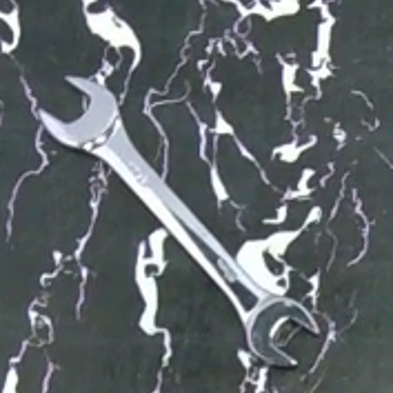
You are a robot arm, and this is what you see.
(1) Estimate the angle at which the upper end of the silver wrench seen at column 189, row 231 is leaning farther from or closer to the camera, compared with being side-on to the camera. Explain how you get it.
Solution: Ends: upper column 57, row 87; lower column 304, row 356
Axis, lower to upper (right, down, forward): (-0.61, -0.69, 0.39)
Result: Farther by 22 deg.
